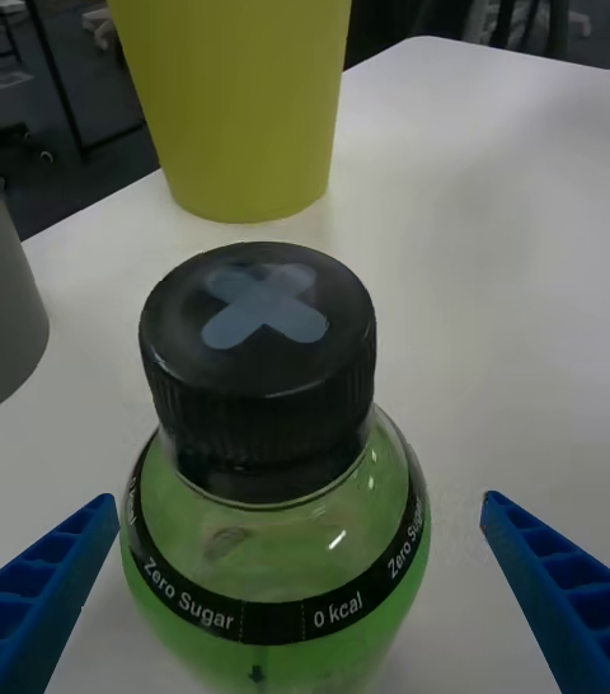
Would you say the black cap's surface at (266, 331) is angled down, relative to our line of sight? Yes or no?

No.

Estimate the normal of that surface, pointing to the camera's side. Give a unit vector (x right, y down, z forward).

[0.00, -0.67, -0.74]

